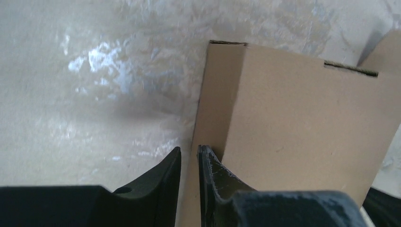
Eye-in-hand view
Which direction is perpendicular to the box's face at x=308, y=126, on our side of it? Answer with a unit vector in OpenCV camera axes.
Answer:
x=0.28, y=0.26, z=-0.93
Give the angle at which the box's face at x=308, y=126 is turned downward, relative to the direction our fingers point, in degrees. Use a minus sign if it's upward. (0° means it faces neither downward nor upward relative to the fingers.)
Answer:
-32
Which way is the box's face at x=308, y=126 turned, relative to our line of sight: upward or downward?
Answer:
down
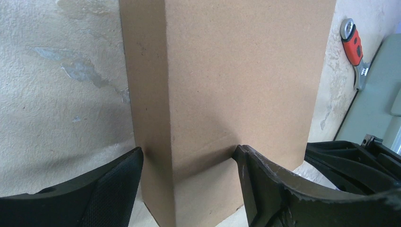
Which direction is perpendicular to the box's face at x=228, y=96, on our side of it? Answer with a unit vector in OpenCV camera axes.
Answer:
x=0.60, y=0.27, z=-0.75
